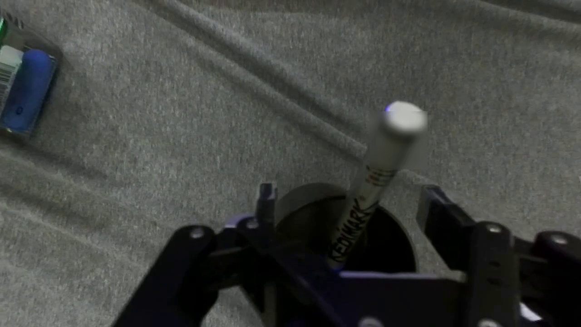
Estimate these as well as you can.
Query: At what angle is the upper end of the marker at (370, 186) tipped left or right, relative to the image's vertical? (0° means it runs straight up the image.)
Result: 26° right
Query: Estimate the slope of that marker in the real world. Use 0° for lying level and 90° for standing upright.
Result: 44°
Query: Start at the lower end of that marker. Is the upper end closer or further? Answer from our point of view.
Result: Closer
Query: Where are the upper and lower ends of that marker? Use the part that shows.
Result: (411, 103) and (330, 266)
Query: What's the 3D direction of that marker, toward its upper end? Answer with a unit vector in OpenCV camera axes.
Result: (0.15, -0.69, -0.71)
